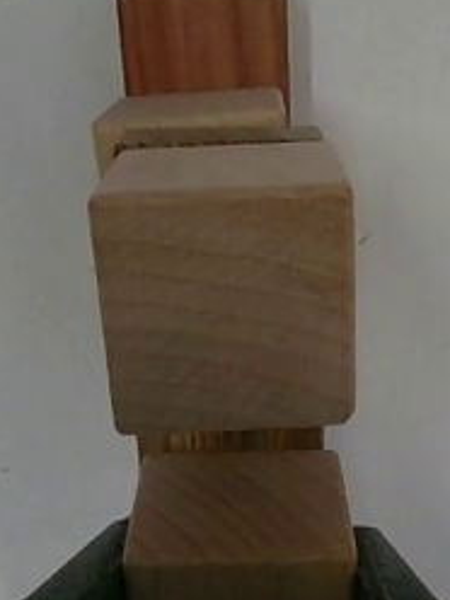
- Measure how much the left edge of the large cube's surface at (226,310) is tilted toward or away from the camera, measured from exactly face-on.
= 2 deg away.
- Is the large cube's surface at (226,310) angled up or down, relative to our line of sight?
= Down.
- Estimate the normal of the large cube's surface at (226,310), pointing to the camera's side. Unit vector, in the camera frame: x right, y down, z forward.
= (-0.03, 0.30, -0.95)
